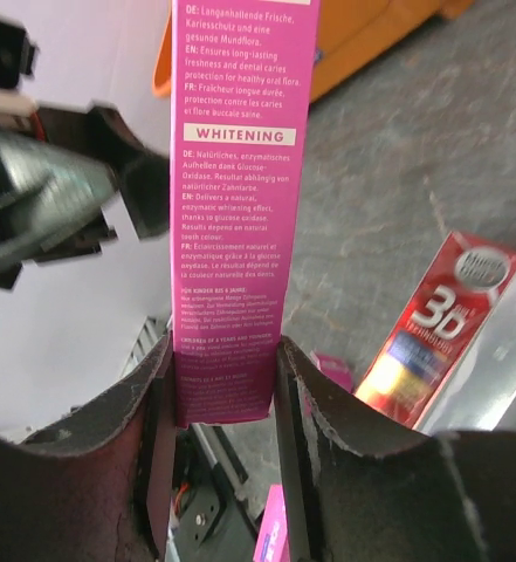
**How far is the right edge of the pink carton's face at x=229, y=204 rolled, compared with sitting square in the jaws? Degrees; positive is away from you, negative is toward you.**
11

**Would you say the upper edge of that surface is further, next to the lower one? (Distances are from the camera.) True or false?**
false

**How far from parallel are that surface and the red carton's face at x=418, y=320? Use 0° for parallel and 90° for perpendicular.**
80°

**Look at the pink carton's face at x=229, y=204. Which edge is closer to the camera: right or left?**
left

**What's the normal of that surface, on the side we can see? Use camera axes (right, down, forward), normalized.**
[0.23, 0.41, -0.88]

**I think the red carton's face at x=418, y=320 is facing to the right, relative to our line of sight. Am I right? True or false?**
false

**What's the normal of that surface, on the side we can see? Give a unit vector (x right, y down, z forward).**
[-0.79, -0.29, -0.54]

